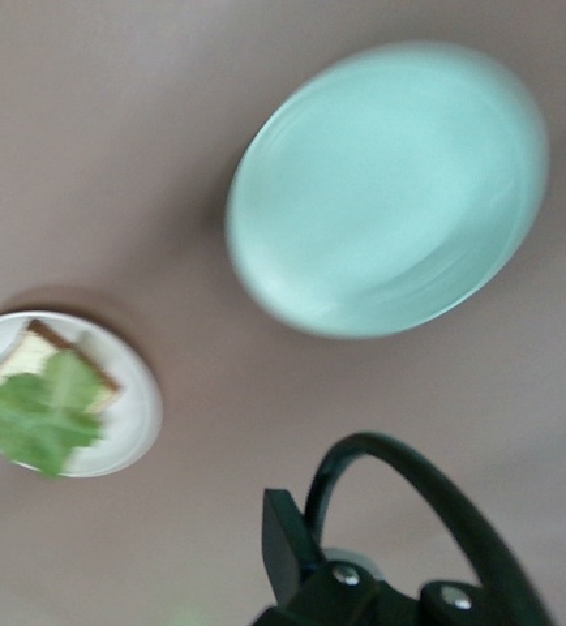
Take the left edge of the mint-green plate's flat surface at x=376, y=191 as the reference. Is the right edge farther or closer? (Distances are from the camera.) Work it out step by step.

Normal (right, down, forward): [0.10, 0.50, -0.86]
Result: farther

